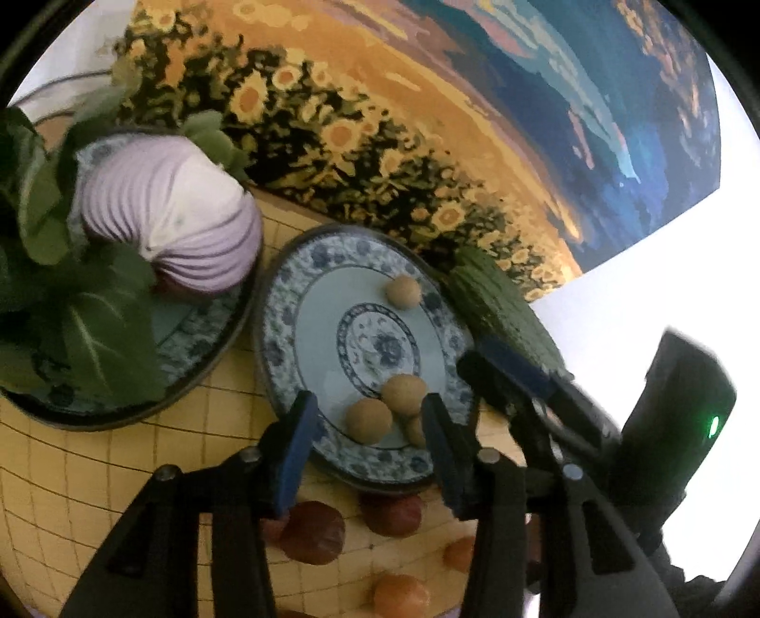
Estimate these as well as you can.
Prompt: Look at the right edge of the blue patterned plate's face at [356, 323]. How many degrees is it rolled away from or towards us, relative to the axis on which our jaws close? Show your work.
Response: Normal (right, down, forward): x=0.63, y=-0.38, z=-0.67
Line between the fingertips: x=1.00, y=0.01, z=0.06
Result: Away by 36°.

